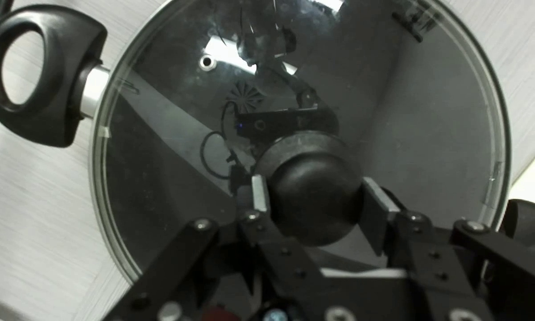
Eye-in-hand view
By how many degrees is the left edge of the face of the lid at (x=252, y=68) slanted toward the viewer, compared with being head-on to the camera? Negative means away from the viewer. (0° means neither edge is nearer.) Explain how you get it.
Normal (right, down, forward): x=0.06, y=0.29, z=-0.95
Result: 1
